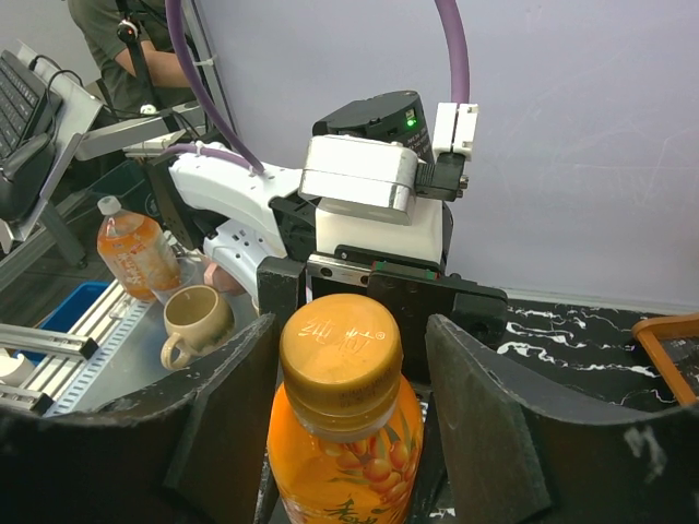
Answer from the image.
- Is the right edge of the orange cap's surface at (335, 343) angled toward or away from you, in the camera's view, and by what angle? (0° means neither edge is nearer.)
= Toward me by 9 degrees.
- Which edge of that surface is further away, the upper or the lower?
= The upper edge.
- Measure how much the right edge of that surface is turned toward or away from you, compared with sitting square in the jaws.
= Toward me by 5 degrees.
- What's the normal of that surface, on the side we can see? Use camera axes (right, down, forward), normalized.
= (-0.11, -0.71, -0.70)
